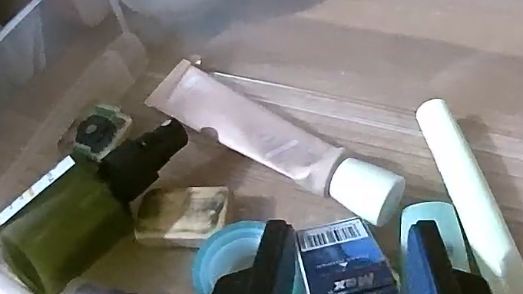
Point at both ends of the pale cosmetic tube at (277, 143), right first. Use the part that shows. (398, 208) and (158, 77)
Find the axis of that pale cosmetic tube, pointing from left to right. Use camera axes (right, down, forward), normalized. [0.69, 0.39, -0.61]
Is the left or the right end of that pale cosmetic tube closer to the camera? the right end
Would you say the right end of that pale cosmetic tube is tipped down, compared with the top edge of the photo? yes
